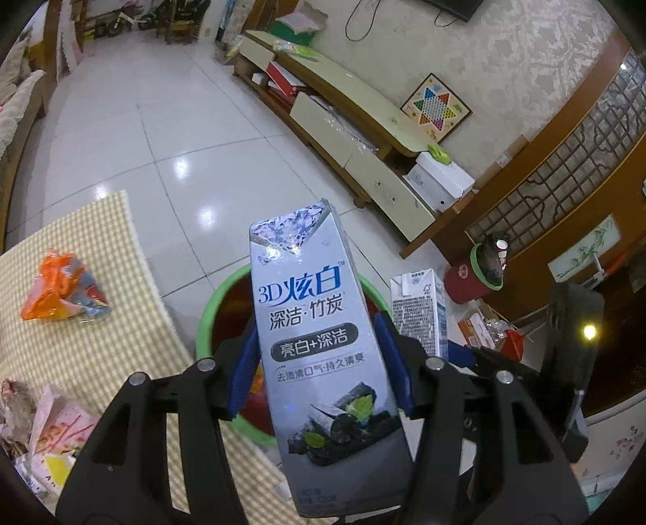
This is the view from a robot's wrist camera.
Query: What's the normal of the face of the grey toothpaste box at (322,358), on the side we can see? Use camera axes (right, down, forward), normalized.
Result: (-0.14, -0.55, -0.82)
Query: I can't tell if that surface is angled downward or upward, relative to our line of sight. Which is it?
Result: Up
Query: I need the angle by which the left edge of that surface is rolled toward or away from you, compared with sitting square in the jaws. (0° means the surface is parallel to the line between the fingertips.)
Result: 9° away
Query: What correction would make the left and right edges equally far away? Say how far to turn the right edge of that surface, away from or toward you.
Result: Turn it 8° away from me
